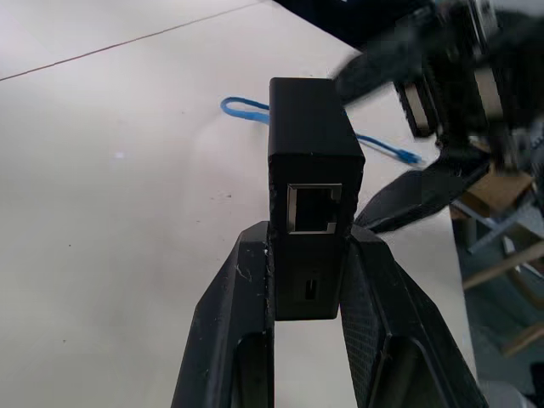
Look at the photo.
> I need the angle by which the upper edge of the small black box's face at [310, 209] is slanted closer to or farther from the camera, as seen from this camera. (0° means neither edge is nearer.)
Closer by 29°
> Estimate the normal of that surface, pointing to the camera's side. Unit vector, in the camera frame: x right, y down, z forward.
(0.00, 0.47, -0.88)
